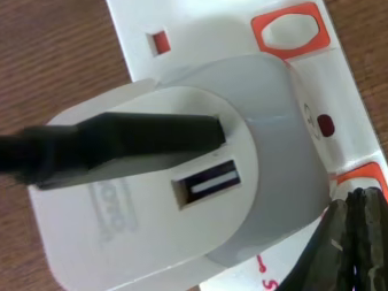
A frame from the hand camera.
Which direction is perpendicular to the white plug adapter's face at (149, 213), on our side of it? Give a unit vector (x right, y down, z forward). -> (-0.46, 0.05, -0.89)
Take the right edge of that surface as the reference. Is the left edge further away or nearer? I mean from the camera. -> Further away.
